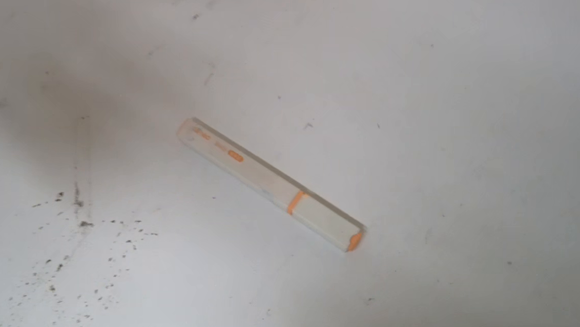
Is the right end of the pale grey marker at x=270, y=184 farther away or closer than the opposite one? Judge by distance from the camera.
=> Closer
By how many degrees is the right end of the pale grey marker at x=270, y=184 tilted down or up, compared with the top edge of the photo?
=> 34 degrees down
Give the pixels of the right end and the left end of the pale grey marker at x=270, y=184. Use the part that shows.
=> x=359, y=244 and x=181, y=123
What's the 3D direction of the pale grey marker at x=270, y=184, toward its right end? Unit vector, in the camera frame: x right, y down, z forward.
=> x=0.80, y=0.48, z=-0.35
